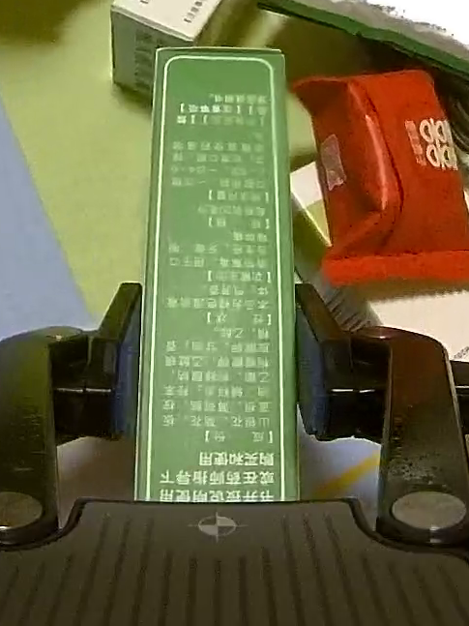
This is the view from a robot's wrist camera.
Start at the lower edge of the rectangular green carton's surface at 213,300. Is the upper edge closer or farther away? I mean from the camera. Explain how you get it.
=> Normal (right, down, forward): (0.02, -0.37, -0.93)
Result: farther away
